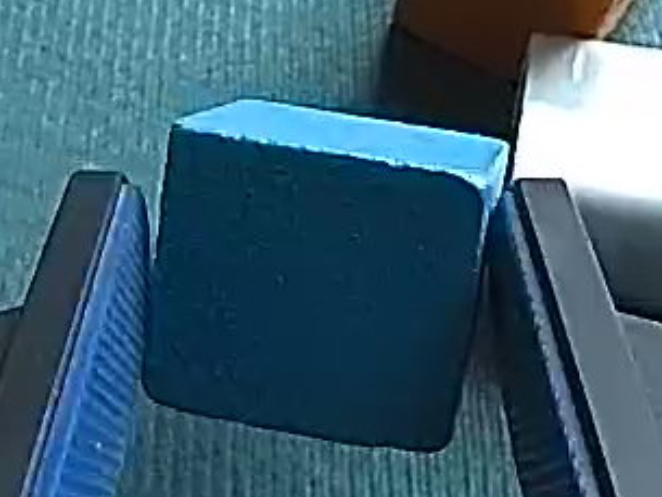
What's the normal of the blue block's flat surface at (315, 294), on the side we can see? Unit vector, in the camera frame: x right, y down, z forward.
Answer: [-0.16, 0.33, -0.93]
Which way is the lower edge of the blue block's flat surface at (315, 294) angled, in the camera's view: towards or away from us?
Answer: away
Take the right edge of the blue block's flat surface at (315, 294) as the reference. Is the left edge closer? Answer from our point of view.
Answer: no
